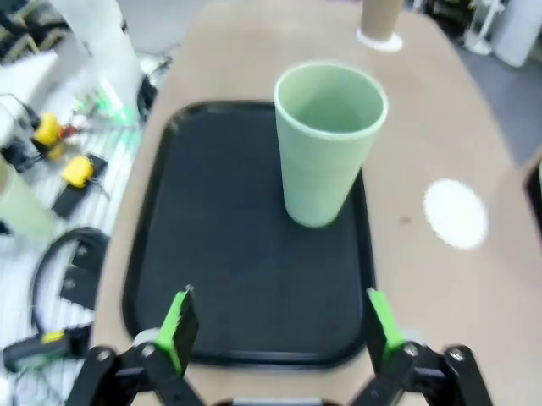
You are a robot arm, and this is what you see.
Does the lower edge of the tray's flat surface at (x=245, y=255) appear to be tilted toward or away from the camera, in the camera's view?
toward
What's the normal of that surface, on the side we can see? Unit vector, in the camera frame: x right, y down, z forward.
(-0.02, -0.50, -0.87)
